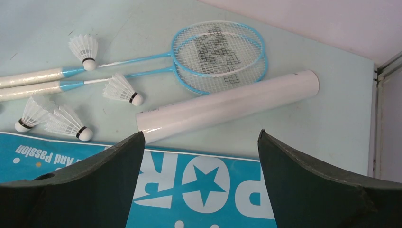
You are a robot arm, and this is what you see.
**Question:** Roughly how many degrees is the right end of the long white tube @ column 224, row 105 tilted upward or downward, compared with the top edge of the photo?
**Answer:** Up by 14 deg

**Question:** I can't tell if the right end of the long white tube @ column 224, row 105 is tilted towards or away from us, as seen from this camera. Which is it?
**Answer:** Away

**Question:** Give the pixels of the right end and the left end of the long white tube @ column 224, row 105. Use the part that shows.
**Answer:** column 318, row 82 and column 138, row 127

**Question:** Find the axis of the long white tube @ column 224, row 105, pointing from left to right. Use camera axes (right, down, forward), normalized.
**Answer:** [0.95, -0.24, 0.18]

